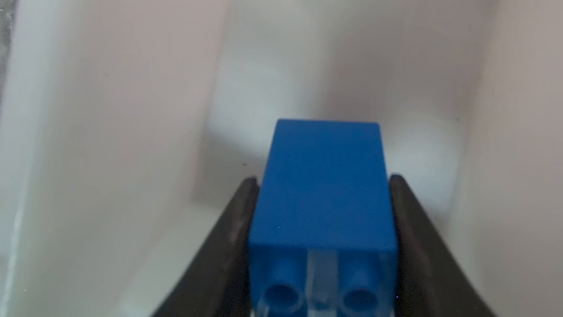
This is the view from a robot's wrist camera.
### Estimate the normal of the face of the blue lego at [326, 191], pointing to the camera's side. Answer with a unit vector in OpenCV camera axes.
(-0.01, -0.76, -0.65)

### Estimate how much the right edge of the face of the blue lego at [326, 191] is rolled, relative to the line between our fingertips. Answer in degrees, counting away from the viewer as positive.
2

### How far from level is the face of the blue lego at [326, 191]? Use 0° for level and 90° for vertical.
75 degrees

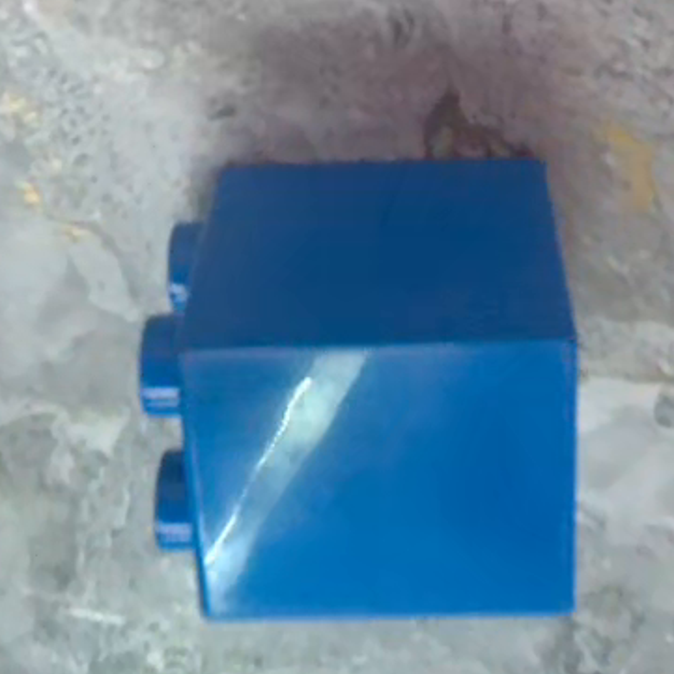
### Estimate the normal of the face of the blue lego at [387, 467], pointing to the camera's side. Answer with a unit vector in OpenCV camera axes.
(-0.04, 0.58, -0.81)

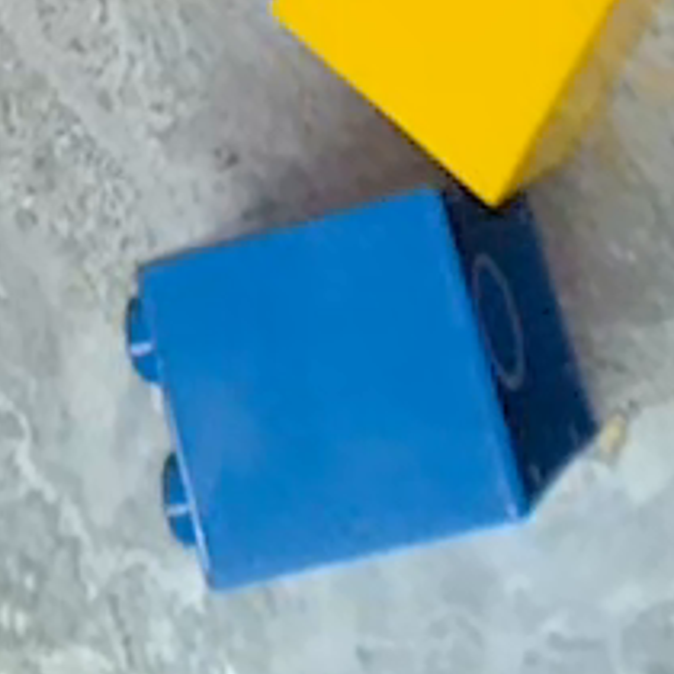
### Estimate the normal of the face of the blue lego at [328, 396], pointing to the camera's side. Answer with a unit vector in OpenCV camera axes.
(-0.34, 0.18, -0.92)

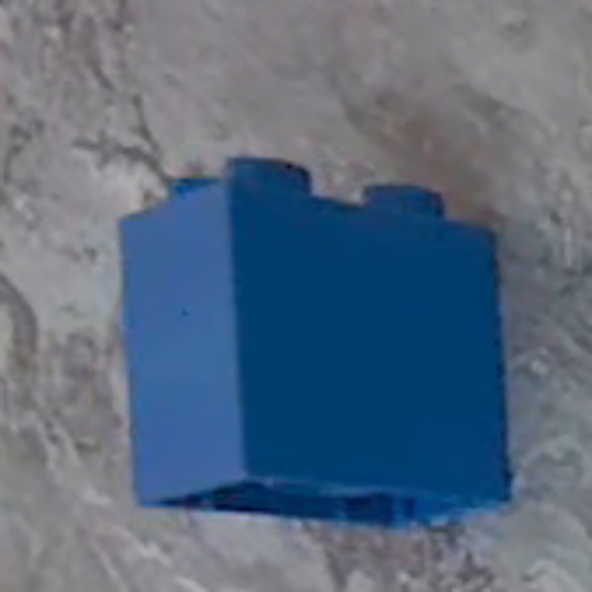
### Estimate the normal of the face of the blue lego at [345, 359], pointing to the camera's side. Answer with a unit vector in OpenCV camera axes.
(0.37, -0.19, -0.91)

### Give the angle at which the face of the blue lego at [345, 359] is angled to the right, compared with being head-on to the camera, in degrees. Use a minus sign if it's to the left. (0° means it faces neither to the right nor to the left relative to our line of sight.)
23

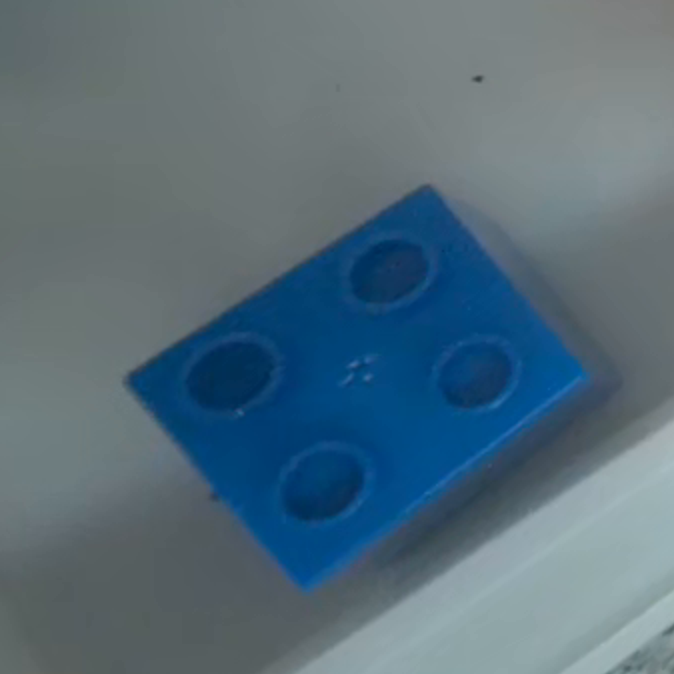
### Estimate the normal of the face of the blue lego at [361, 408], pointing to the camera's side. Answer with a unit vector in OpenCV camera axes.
(-0.22, -0.09, -0.97)

